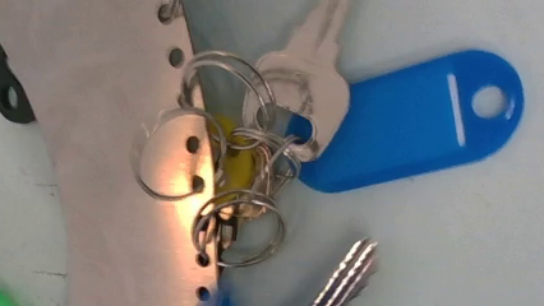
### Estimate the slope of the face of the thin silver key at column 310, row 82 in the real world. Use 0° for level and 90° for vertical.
4°

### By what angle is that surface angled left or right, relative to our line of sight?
14° left

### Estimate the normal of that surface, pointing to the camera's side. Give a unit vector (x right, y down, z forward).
[-0.29, 0.04, -0.95]

